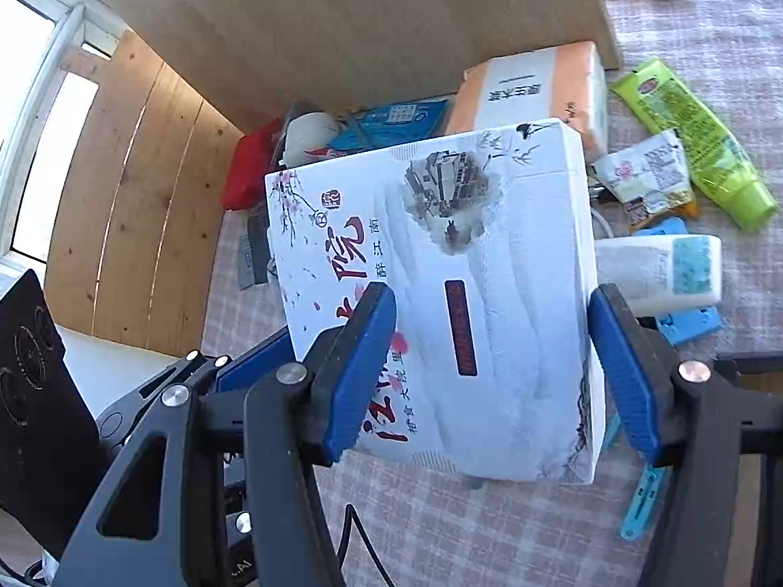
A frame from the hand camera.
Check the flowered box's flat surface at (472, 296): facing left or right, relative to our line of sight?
left
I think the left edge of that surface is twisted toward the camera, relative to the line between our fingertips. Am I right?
no
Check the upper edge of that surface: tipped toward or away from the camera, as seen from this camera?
toward the camera
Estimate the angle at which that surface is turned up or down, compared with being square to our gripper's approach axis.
up by 18 deg
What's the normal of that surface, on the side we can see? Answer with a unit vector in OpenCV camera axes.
x=-0.52, y=0.19, z=-0.83
